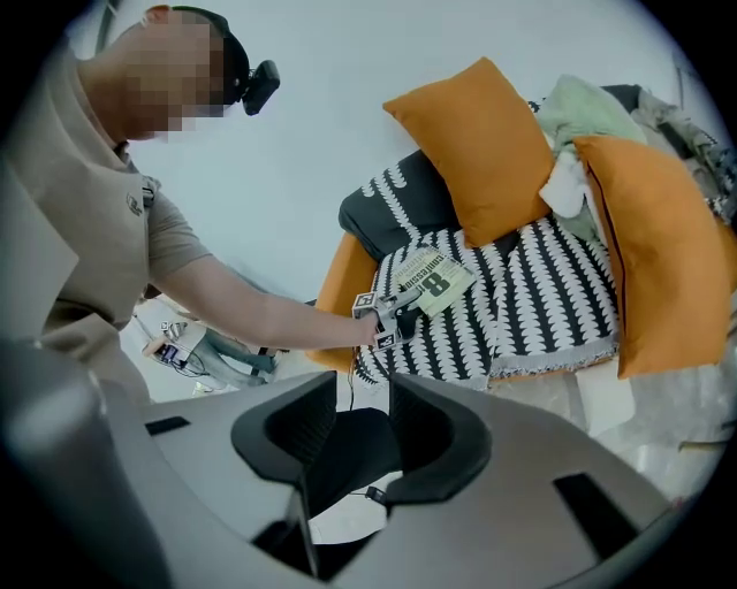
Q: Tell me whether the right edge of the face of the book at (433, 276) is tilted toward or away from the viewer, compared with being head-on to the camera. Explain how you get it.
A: Normal (right, down, forward): (-0.62, -0.52, -0.58)
Result: Toward the viewer
